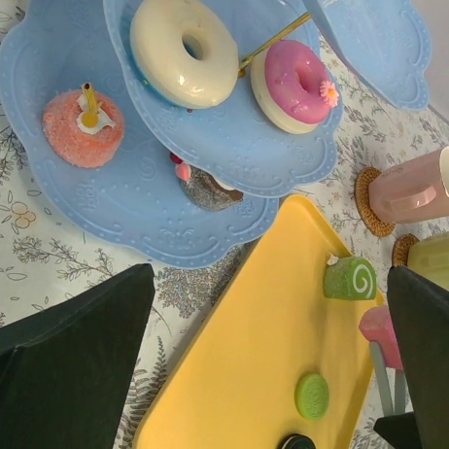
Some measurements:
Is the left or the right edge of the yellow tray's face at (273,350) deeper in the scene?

right

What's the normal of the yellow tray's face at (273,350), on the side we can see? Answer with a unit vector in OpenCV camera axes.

[0.60, -0.20, -0.77]

